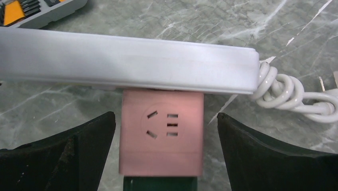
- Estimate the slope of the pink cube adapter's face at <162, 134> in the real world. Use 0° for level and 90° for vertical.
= 8°.
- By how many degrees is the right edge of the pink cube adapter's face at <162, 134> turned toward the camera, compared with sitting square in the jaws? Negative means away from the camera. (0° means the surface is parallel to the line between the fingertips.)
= -2
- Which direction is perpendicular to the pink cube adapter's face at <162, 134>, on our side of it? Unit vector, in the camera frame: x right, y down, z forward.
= (0.01, -0.07, -1.00)
